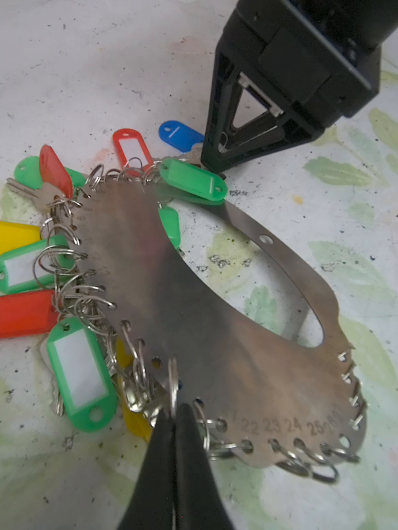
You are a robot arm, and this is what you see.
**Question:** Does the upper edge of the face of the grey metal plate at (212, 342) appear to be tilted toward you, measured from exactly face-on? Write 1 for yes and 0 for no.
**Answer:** 0

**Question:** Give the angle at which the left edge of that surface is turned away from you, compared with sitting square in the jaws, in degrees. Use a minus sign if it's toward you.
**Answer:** -14

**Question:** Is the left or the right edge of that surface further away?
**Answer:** Right

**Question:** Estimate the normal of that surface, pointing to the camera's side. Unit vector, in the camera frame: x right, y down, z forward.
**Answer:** [0.30, -0.63, -0.71]

